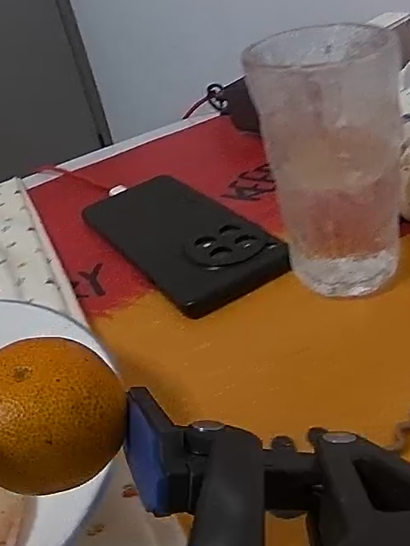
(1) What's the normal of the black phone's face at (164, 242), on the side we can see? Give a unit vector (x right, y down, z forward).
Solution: [-0.20, -0.81, -0.55]
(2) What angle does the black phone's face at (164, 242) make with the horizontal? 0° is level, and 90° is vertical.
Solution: 1 deg
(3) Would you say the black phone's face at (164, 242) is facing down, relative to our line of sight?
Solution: no
